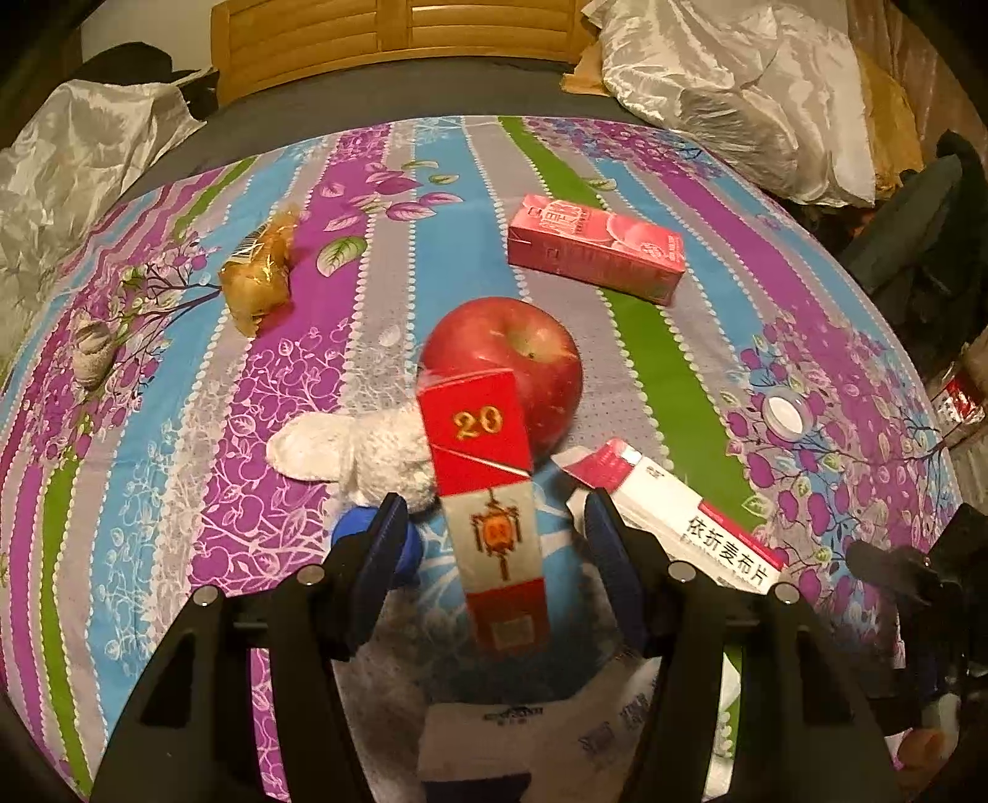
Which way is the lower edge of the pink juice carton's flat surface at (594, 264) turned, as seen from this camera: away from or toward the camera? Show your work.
Normal (right, down, forward): [-0.30, 0.66, -0.69]
Result: Away
